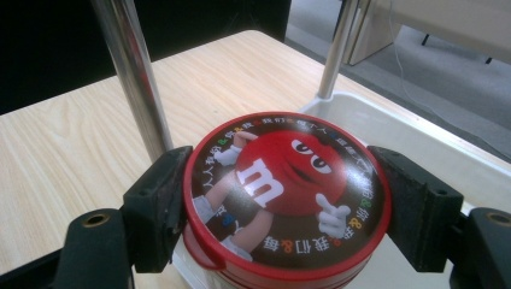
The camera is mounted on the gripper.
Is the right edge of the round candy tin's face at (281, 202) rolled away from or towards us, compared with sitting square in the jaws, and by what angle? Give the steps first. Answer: Normal (right, down, forward): (0.05, -0.65, -0.75)
Line between the fingertips: (1.00, 0.01, 0.01)
Result: 3 degrees away
